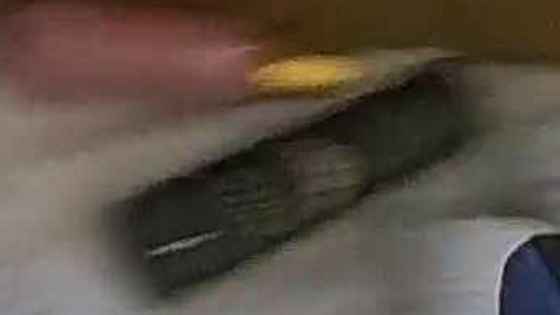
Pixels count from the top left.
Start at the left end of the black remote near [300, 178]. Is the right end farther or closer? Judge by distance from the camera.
Farther.
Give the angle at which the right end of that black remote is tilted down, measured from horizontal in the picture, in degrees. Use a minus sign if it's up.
-26
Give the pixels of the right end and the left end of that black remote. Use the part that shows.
[467, 92] and [130, 258]
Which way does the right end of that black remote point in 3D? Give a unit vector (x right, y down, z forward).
(0.80, -0.38, 0.47)
